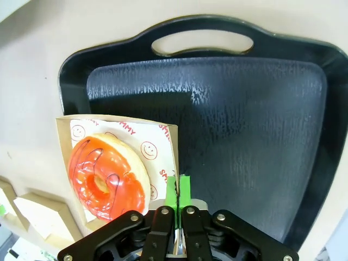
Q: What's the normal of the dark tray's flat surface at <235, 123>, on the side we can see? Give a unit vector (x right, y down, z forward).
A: [-0.18, 0.37, -0.91]
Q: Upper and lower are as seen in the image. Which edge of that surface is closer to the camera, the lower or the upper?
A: The upper edge
